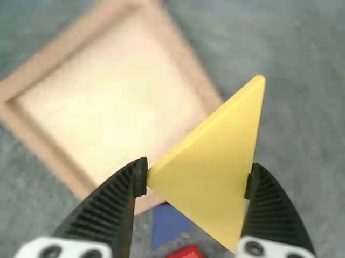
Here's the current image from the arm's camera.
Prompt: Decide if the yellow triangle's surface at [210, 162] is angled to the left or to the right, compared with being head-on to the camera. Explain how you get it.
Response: Normal (right, down, forward): x=0.08, y=0.44, z=-0.89
Result: Right

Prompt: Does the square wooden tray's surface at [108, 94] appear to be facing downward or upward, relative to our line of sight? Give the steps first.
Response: Normal (right, down, forward): x=0.02, y=0.37, z=-0.93
Result: Down

